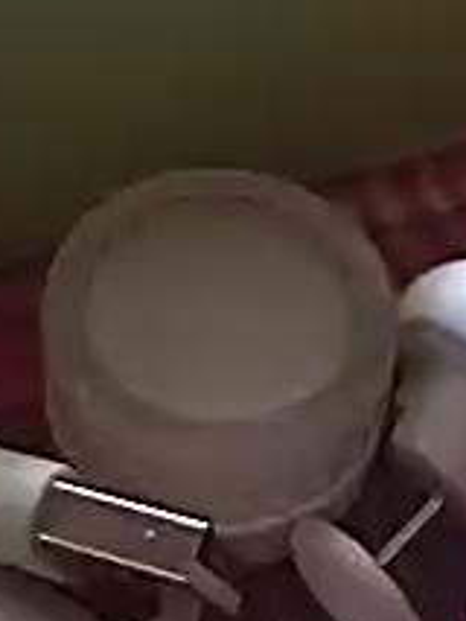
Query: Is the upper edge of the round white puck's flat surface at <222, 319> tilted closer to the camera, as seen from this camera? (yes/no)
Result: No.
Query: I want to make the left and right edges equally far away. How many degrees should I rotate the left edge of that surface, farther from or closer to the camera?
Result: Turn it farther from the camera by 2°.
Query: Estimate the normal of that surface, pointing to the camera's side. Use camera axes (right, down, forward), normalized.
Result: [0.04, -0.55, -0.83]
